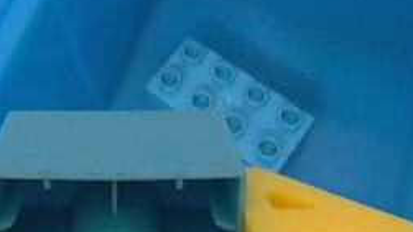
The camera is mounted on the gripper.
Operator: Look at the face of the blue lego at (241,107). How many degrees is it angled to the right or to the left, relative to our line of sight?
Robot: 2 degrees to the right.
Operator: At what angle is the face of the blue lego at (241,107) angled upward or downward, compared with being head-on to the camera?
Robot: 22 degrees upward.
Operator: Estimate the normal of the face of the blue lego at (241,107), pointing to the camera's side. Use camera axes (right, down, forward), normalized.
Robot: [-0.01, -0.35, -0.94]
